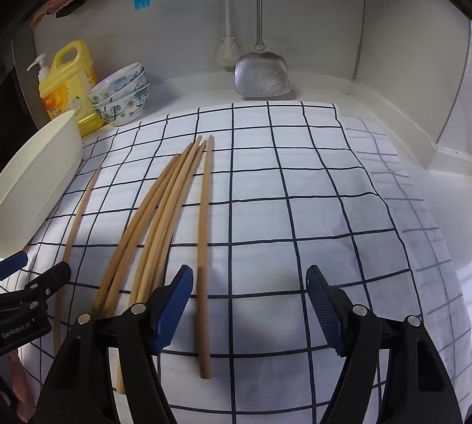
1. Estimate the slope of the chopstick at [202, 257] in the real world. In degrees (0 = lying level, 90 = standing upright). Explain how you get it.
Ends: upper [211, 135]; lower [205, 378]
Axis, lower to upper (right, down, forward): [-0.05, -0.79, 0.61]
Up: [-0.08, -0.61, -0.79]
Result: 0°
